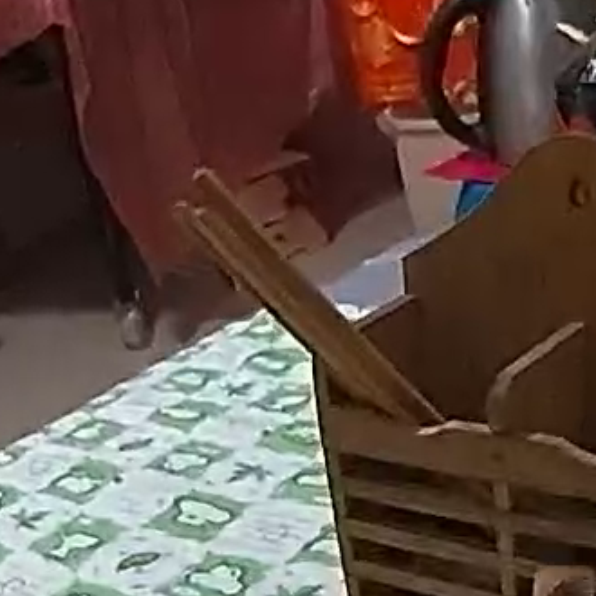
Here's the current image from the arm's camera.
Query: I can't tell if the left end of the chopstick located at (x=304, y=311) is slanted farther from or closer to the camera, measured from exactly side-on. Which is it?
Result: Closer
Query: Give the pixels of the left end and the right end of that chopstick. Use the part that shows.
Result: (x=181, y=189) and (x=429, y=432)
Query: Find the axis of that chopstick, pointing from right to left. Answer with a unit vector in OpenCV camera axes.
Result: (-0.68, -0.66, -0.31)
